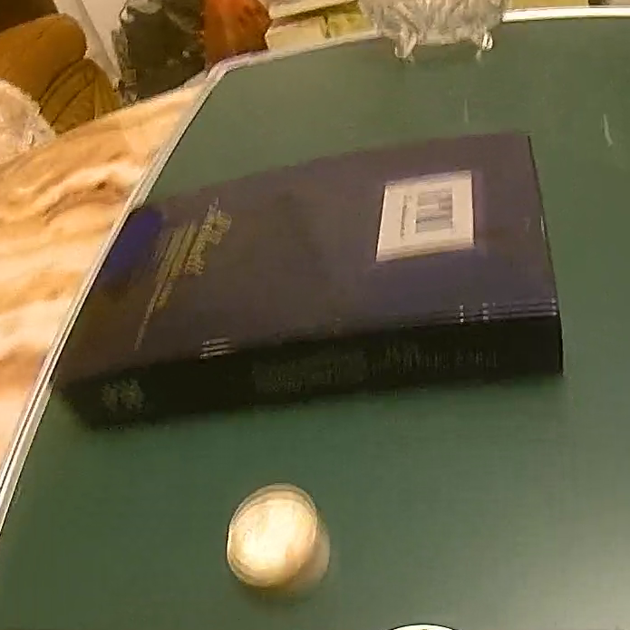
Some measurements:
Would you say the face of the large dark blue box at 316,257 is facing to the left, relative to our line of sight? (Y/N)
Y

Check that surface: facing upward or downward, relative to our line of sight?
Upward.

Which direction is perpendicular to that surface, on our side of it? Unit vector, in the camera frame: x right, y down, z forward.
x=-0.30, y=-0.70, z=-0.65

